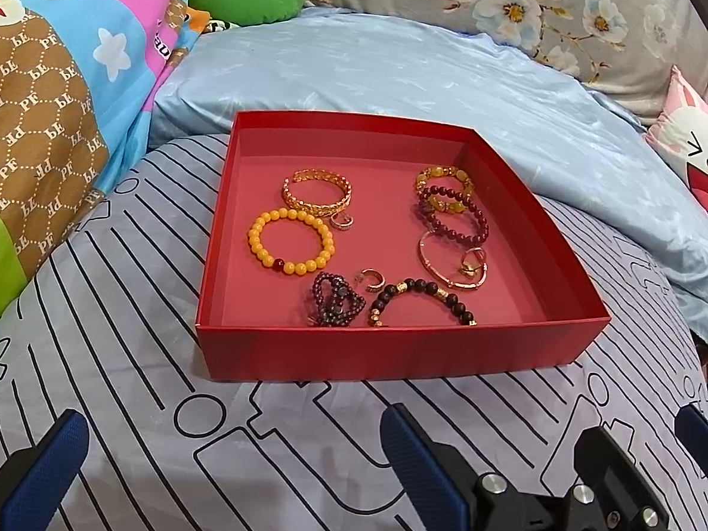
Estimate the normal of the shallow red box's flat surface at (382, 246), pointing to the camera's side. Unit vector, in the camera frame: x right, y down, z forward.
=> x=0.16, y=-0.70, z=-0.70
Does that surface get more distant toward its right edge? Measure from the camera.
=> Yes
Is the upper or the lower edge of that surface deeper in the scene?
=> Upper
